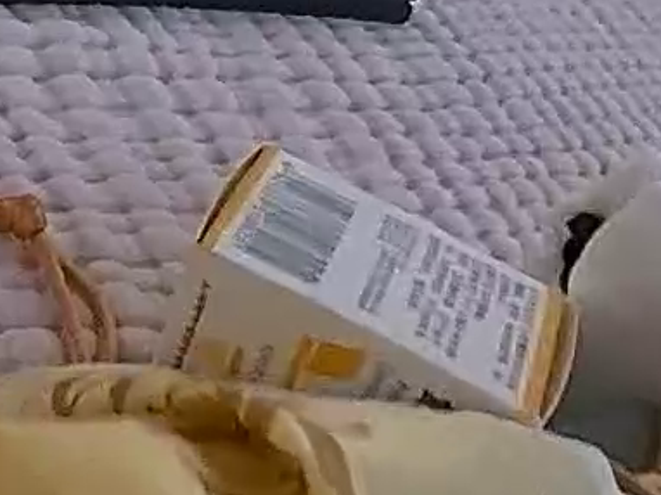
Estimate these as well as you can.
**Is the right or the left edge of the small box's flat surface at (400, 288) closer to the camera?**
the left edge

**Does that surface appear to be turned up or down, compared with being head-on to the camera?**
up

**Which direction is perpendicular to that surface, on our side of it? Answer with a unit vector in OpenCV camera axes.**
x=0.36, y=-0.76, z=-0.54

